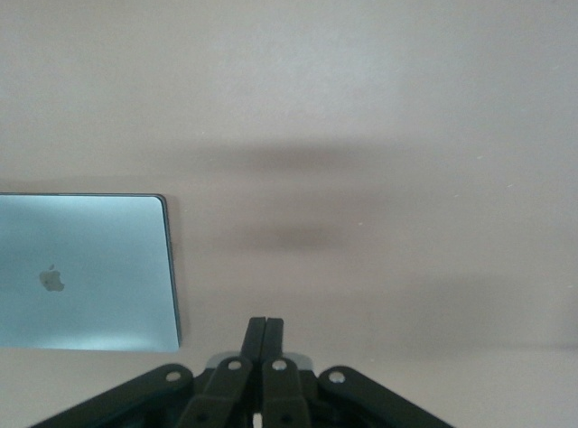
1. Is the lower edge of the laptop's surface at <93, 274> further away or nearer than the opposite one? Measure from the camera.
further away
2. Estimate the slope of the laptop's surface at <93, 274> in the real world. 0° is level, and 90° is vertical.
1 degree
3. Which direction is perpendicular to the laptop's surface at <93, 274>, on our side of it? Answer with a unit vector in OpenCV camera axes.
(-0.05, 0.29, -0.96)
